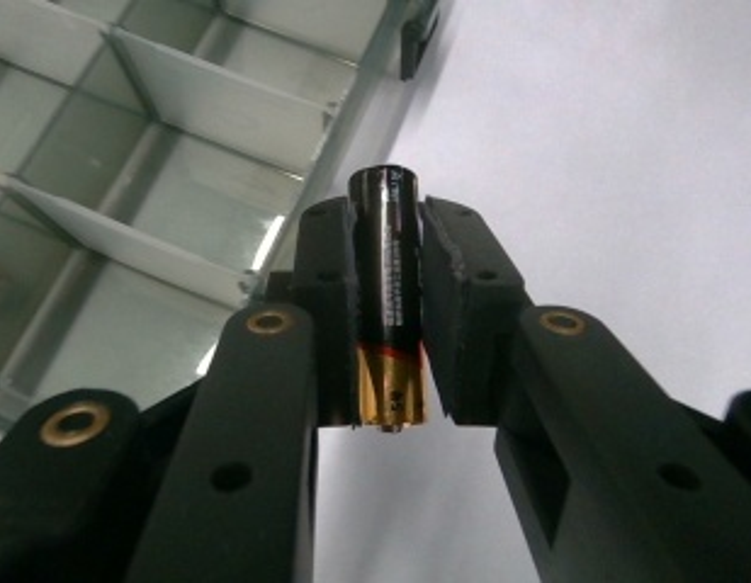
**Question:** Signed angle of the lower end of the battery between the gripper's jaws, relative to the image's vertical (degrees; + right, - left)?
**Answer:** 1

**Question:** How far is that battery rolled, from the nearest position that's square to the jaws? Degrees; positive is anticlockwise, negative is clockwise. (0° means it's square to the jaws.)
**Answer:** 1

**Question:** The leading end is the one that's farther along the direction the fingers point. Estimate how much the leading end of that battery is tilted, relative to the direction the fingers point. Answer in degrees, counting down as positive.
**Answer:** -61

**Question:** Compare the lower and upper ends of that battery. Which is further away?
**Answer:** the upper end

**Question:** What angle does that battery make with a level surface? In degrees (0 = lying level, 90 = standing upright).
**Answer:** 5 degrees

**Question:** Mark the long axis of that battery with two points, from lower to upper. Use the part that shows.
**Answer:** x=392, y=431 and x=386, y=166

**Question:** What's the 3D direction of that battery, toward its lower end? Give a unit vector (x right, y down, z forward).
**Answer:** [0.02, 0.98, -0.20]

